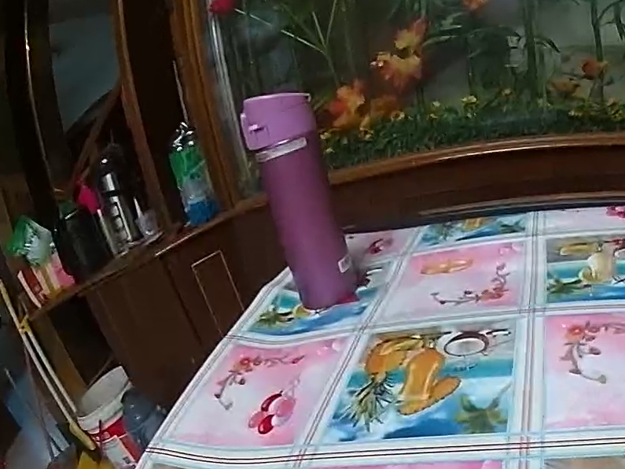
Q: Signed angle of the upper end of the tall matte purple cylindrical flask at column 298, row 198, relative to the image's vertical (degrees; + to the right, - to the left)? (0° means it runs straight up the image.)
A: -16
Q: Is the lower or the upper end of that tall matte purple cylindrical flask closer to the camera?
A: Upper.
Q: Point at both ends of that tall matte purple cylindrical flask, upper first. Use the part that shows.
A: column 272, row 89 and column 333, row 308
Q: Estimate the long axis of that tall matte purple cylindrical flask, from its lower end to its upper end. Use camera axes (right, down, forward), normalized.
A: x=-0.32, y=-0.91, z=-0.26
